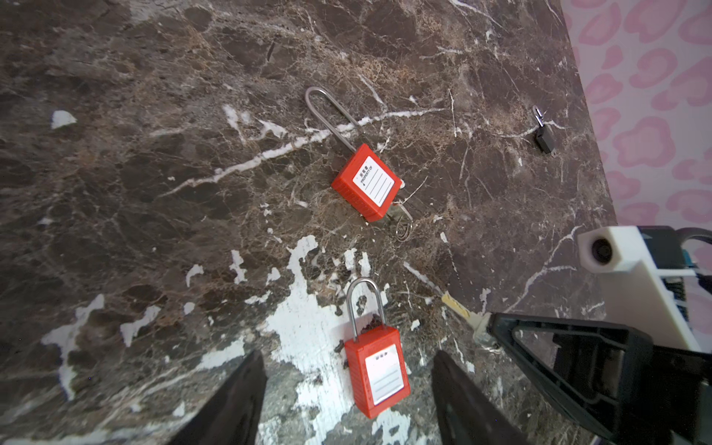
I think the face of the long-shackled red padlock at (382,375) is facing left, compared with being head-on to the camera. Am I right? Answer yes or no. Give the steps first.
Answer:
Normal (right, down, forward): x=0.48, y=-0.14, z=-0.86
Result: No
